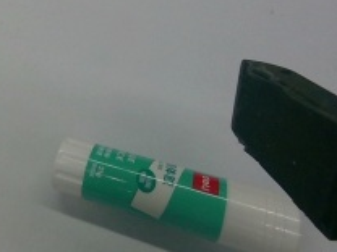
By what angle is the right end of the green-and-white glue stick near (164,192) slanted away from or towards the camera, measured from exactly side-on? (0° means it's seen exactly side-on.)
3° away from the camera
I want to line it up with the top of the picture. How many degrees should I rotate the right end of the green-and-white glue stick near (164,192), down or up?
turn it 17° up
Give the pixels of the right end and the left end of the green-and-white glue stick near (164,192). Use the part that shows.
(298,232) and (55,160)
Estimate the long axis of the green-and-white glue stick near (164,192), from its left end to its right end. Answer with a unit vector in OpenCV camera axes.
(0.97, 0.22, 0.03)
